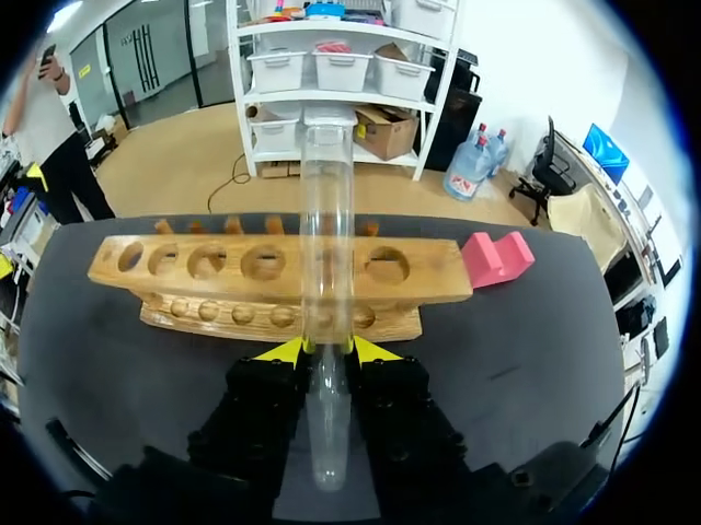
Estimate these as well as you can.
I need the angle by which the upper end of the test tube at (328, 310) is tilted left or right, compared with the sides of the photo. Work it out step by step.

Ends: upper (331, 125); lower (328, 490)
Result: 0 deg

